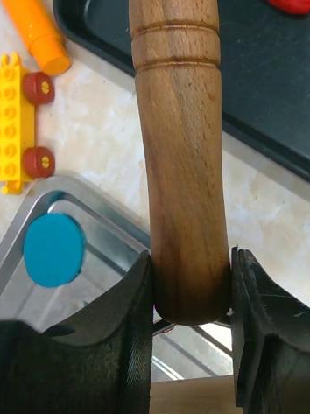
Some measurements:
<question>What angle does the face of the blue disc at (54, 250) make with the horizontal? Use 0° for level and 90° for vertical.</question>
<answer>1°</answer>
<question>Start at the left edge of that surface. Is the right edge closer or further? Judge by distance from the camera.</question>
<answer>closer</answer>
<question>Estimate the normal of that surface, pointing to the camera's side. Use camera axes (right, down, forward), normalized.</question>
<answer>[-0.35, 0.00, -0.94]</answer>
